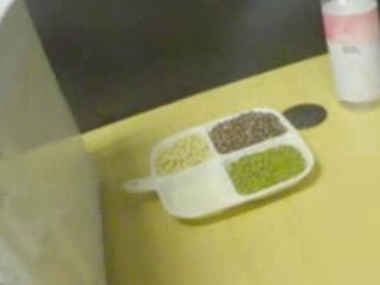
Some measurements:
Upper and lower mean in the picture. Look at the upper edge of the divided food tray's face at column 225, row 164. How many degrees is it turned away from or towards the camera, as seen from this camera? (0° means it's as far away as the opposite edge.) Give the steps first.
Normal (right, down, forward): (-0.31, -0.76, -0.57)
Result: 49° away from the camera

